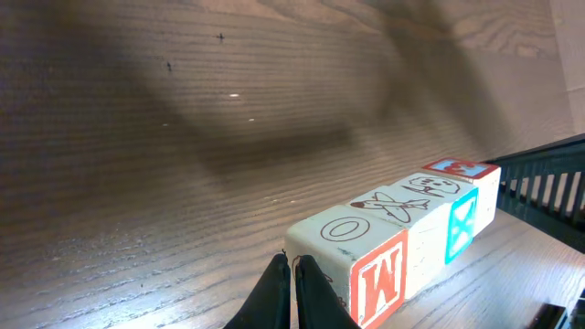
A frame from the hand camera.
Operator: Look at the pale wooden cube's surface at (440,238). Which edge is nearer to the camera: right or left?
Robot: The left edge
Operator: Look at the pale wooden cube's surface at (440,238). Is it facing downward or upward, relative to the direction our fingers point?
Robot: Upward
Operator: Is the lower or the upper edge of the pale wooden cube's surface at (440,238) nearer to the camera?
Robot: The upper edge
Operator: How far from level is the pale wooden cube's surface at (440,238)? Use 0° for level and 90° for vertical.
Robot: 15 degrees
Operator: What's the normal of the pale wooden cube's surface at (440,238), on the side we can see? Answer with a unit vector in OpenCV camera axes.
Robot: x=0.61, y=0.15, z=-0.78
